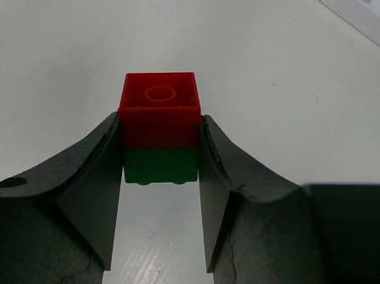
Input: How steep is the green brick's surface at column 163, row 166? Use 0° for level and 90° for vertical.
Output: 46°.
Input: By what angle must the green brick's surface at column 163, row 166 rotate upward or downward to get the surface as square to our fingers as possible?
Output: Turn it 23° downward.
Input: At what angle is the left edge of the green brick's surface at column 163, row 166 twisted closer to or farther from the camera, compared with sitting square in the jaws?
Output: 2° closer to the camera.
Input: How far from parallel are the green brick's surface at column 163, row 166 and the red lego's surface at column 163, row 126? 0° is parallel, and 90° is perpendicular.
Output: 1°.
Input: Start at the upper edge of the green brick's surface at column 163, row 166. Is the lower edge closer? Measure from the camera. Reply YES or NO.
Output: NO
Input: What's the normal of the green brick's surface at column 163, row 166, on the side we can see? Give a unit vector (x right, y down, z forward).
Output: x=0.06, y=0.62, z=-0.78
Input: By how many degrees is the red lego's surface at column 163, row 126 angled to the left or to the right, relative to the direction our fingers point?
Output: 3° to the right.
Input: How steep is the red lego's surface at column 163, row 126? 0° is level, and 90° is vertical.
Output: 45°.
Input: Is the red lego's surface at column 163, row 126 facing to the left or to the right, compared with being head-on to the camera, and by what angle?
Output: 0°.
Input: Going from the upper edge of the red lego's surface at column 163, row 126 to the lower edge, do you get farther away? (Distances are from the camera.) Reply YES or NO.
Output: YES
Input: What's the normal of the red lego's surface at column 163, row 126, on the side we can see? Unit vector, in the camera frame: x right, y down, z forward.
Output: x=0.07, y=0.61, z=-0.79
